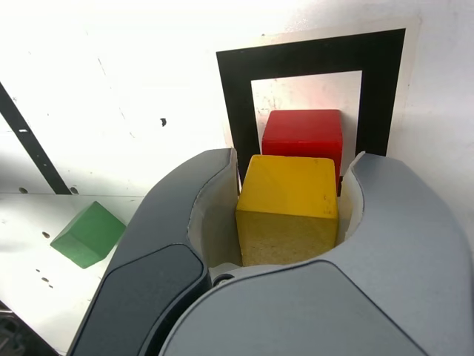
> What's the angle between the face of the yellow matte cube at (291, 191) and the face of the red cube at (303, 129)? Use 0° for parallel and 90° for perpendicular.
6°
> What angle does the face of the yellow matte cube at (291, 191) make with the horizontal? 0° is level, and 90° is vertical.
85°
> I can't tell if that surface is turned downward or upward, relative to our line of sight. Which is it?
Upward
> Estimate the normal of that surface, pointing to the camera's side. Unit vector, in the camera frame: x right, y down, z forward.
[-0.12, -0.75, -0.65]
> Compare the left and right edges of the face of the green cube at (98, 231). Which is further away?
The right edge
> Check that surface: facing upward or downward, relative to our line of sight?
Upward
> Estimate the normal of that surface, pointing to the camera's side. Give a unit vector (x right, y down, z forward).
[0.74, -0.39, -0.55]
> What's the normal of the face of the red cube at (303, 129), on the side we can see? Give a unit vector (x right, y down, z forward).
[-0.11, -0.82, -0.57]
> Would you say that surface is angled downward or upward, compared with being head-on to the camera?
Upward
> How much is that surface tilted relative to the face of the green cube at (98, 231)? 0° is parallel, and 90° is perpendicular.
57°
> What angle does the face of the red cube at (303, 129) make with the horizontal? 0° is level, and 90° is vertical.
89°
